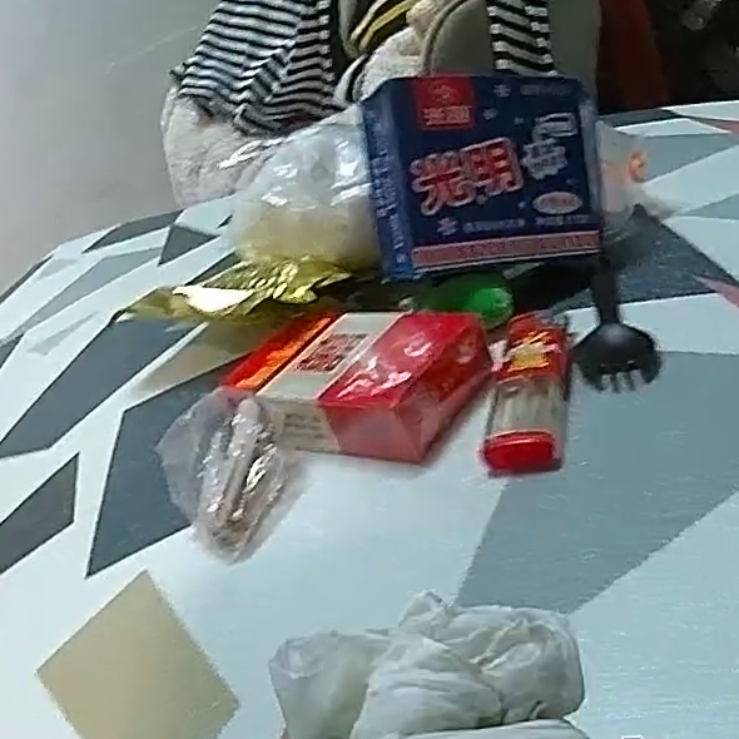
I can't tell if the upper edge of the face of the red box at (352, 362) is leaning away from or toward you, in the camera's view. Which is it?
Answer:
away
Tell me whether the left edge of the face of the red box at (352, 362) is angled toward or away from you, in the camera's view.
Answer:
away
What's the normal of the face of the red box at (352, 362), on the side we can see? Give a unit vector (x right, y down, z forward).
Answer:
(-0.35, -0.82, -0.46)
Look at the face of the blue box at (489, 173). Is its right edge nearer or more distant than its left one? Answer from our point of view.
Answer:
more distant
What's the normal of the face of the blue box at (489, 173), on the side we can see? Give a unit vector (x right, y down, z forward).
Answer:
(0.30, 0.07, -0.95)
